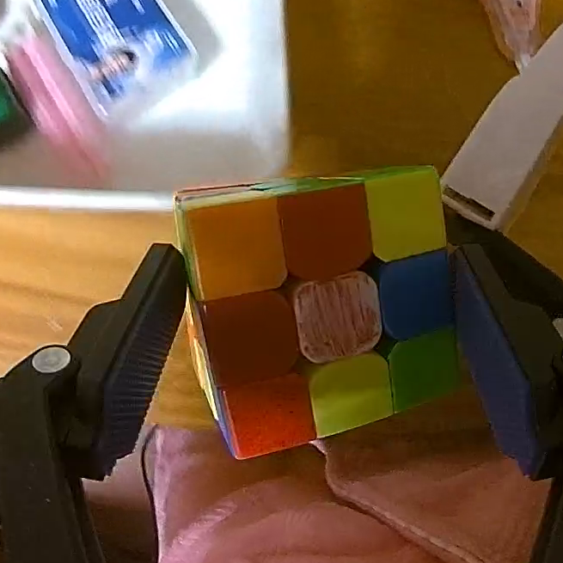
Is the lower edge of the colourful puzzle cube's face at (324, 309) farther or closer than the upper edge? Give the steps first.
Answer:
Normal (right, down, forward): x=0.25, y=0.22, z=-0.94
Result: Farther
